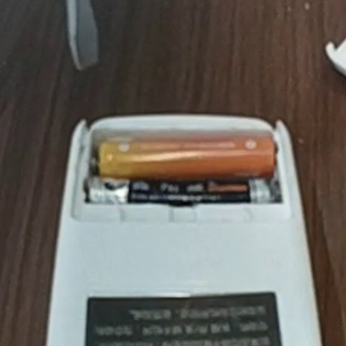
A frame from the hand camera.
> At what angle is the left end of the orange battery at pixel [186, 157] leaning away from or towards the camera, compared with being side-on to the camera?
0 deg
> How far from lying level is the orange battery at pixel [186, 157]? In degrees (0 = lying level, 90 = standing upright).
25 deg
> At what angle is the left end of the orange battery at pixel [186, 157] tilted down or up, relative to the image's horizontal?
1 deg down
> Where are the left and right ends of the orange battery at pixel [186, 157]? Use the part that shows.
[98, 159] and [275, 155]
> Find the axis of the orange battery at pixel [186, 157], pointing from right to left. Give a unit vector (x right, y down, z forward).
[-1.00, 0.02, 0.02]
